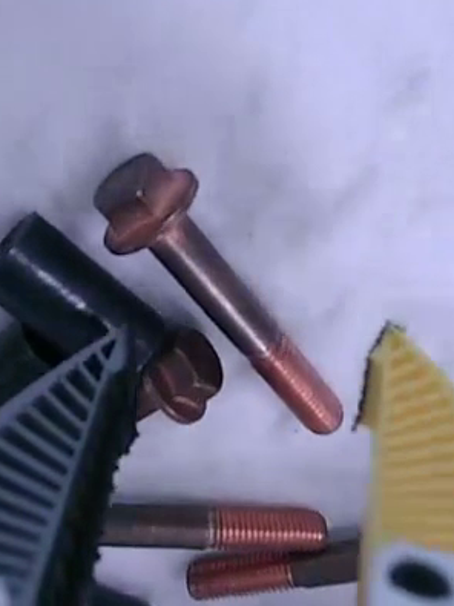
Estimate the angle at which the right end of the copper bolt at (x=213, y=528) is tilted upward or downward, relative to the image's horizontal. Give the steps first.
Ends: right (x=326, y=532); left (x=101, y=524)
Result: Downward by 2°
